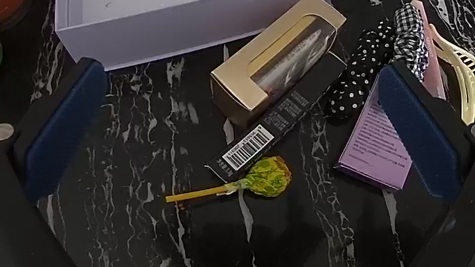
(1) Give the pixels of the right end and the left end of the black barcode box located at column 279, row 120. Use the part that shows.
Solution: column 338, row 58 and column 216, row 177
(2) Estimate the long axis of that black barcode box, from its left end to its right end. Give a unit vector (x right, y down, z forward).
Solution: (0.72, -0.66, 0.22)
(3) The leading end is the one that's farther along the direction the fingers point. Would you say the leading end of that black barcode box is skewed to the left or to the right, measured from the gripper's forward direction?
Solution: Right
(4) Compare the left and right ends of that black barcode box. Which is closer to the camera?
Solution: Left
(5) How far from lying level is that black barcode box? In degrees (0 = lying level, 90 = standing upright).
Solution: 0°
